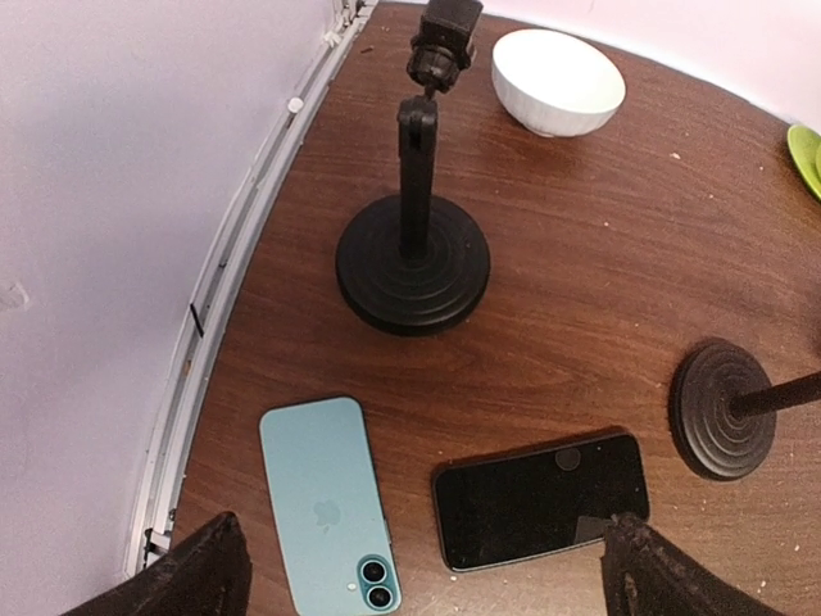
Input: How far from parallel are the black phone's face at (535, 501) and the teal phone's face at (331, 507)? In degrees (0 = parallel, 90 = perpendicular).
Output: 1°
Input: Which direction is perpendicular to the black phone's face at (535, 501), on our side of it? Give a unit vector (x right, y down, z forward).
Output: [-0.01, -0.35, -0.94]
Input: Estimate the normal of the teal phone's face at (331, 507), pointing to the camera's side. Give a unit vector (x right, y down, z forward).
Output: [0.00, -0.36, -0.93]
